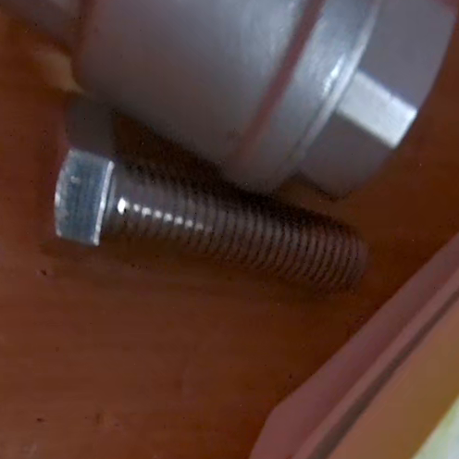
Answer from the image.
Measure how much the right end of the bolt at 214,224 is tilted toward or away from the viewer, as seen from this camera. Away by 27°.
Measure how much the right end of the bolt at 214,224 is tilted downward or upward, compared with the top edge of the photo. Down by 14°.
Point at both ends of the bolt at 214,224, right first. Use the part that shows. 366,263 and 54,183
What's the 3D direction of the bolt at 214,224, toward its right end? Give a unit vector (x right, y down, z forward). x=0.87, y=0.20, z=0.45
